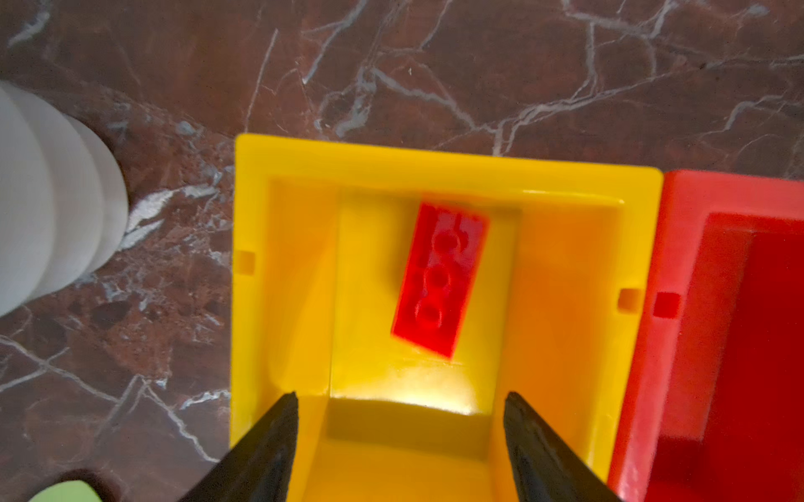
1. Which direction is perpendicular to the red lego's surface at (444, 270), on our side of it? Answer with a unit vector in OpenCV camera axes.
(-0.15, 0.06, -0.99)
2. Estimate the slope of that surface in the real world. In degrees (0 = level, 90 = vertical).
7 degrees
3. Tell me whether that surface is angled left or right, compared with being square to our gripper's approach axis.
left
